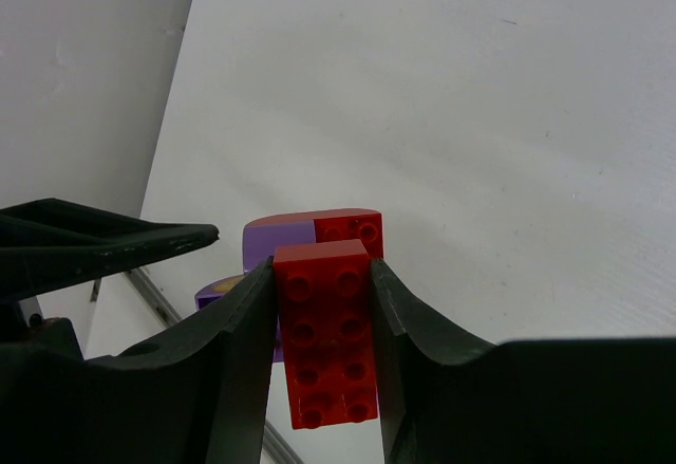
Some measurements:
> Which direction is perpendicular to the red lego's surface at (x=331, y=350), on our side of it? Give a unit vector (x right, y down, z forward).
x=0.05, y=0.27, z=-0.96
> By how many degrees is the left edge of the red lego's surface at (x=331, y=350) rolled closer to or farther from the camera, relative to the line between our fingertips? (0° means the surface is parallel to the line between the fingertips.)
3 degrees closer.
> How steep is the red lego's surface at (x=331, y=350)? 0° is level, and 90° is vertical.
43 degrees.
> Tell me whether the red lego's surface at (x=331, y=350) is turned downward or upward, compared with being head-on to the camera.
Down.
